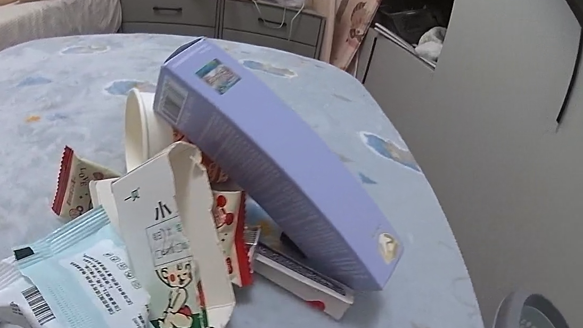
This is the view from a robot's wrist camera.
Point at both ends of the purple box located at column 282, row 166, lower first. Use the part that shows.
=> column 380, row 289 and column 166, row 61
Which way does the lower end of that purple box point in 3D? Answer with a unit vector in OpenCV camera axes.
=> [0.68, 0.72, 0.12]
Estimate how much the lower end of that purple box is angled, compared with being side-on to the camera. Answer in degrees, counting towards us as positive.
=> -8
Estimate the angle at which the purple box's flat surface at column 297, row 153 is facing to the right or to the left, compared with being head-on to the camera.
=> right by 32°
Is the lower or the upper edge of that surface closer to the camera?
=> lower
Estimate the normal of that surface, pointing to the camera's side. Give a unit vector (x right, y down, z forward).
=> [0.48, -0.33, -0.81]
